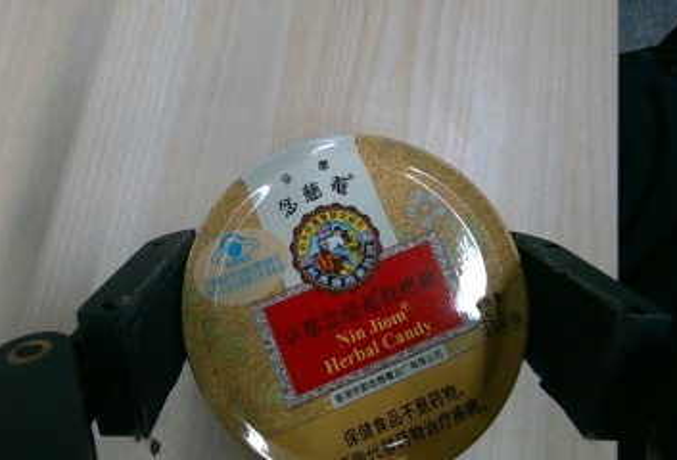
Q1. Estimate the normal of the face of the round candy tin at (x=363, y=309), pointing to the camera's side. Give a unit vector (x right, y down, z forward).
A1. (0.10, -0.15, -0.98)

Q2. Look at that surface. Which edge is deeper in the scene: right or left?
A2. The right edge

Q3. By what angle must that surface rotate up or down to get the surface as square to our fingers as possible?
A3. Turn it down by 27°

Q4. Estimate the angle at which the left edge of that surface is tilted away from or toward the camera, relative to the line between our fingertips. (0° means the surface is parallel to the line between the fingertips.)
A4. Toward the camera by 2°

